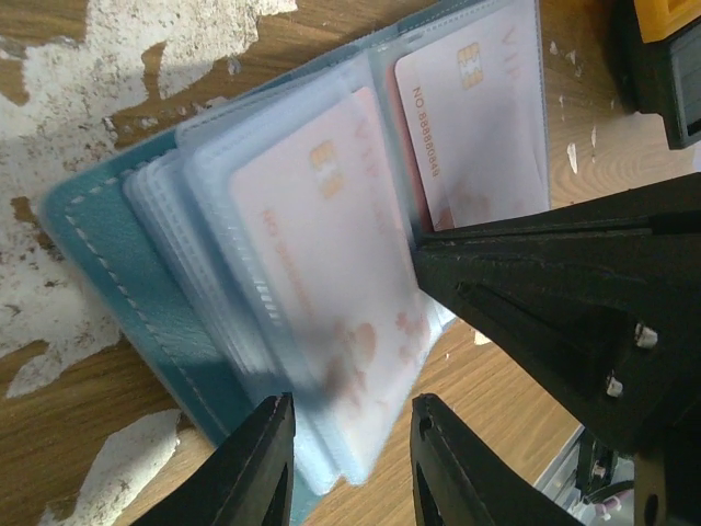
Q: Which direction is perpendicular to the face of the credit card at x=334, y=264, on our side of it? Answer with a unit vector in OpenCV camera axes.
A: [0.79, 0.07, -0.61]
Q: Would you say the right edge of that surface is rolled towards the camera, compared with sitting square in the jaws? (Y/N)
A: N
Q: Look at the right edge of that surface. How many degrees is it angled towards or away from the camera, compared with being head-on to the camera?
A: Away by 50 deg.
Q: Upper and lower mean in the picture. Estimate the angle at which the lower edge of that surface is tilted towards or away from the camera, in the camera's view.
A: Away by 6 deg.
